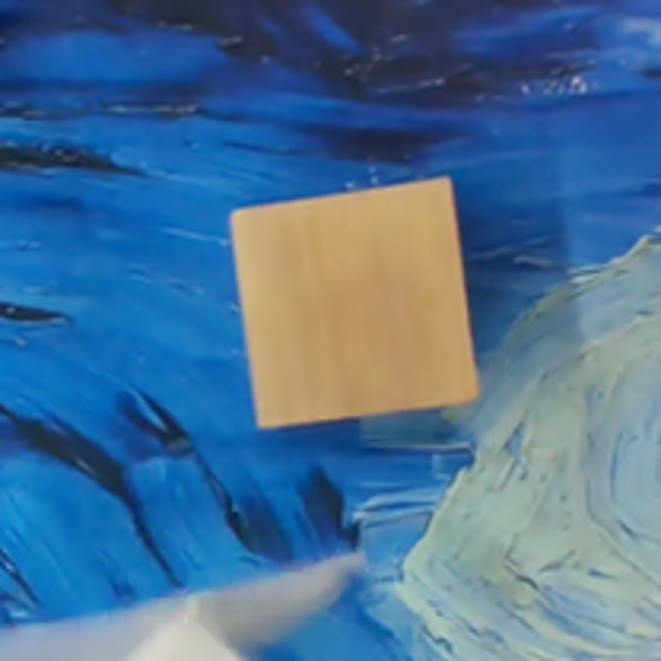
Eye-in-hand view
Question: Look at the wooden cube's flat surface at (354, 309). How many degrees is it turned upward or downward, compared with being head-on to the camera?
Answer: down by 3°

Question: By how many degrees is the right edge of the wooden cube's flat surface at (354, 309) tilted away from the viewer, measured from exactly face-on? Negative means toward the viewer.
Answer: 5

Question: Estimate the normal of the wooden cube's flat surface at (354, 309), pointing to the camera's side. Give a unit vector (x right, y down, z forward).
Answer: x=0.08, y=0.07, z=-0.99

